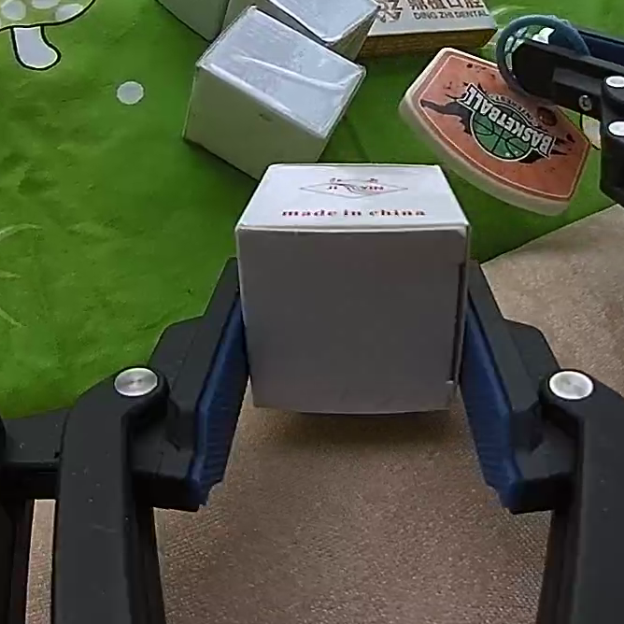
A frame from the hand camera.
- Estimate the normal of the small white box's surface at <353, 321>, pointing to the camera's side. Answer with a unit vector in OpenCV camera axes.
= (-0.06, 0.23, -0.97)
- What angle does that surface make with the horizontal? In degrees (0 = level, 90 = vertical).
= 35°
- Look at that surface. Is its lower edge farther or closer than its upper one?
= farther
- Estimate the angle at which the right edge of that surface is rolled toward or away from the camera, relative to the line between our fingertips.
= 1° toward
